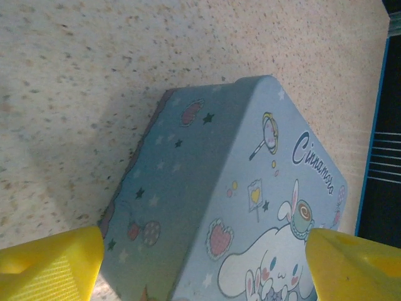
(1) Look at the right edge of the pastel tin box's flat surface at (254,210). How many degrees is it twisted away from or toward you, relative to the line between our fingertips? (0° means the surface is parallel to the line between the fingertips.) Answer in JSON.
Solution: {"direction": "away", "degrees": 43}
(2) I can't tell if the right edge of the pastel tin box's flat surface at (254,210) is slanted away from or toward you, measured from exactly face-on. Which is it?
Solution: away
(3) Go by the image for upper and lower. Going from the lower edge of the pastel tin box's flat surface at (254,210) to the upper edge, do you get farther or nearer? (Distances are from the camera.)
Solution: nearer
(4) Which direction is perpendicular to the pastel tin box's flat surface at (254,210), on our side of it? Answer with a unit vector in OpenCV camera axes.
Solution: [0.67, 0.13, -0.73]
